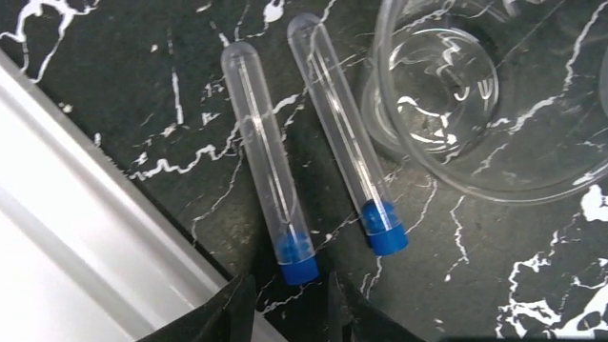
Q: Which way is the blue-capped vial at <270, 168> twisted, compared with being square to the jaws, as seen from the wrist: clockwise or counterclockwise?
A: CCW
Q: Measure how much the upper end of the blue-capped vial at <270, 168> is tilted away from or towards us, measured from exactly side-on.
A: towards by 3°
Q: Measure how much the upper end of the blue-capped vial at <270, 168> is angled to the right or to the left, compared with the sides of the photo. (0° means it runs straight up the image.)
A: left by 16°
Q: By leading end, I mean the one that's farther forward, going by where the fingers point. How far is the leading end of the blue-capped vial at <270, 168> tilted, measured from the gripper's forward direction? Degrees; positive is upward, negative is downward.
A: 53
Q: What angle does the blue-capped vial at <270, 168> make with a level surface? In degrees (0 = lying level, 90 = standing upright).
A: 1°
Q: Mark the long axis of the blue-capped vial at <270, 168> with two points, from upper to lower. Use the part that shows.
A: <233, 43> and <303, 283>
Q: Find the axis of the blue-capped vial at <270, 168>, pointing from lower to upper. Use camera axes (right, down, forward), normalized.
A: x=-0.27, y=-0.96, z=-0.07
